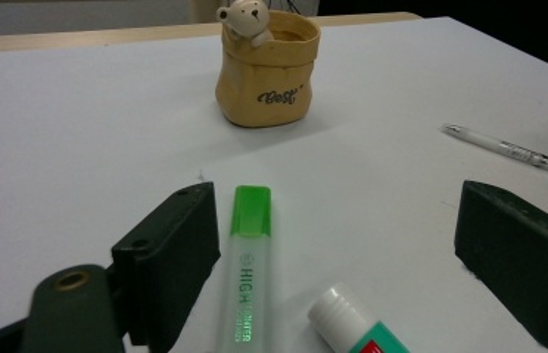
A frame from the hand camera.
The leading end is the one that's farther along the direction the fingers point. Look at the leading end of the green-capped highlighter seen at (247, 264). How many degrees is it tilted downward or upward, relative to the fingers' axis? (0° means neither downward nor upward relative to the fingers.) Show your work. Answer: Ends: upper (254, 186); lower (240, 352)
Axis, lower to upper (right, down, forward): x=0.02, y=-0.72, z=0.69
Fingers: x=0.11, y=-0.30, z=0.95
Result: Upward by 29°
